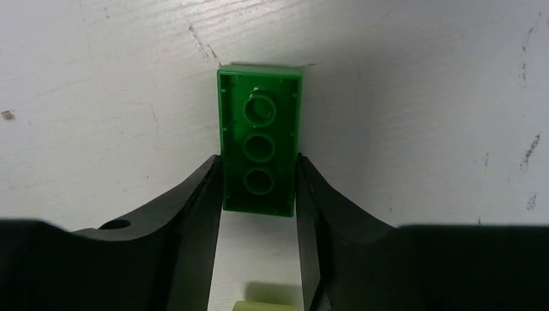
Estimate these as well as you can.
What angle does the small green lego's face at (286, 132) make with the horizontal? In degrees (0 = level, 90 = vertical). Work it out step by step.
Normal (right, down, forward): (-0.11, 0.45, -0.89)
Up: (-0.13, 0.47, -0.87)
Result: 2 degrees.
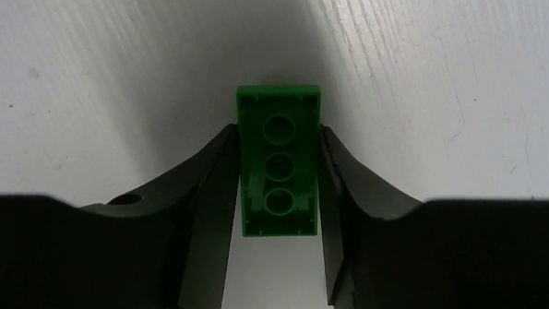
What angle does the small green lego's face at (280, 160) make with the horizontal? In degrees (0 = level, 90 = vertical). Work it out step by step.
Normal (right, down, forward): (-0.03, 0.41, -0.91)
Up: (-0.02, 0.46, -0.89)
Result: 3 degrees.
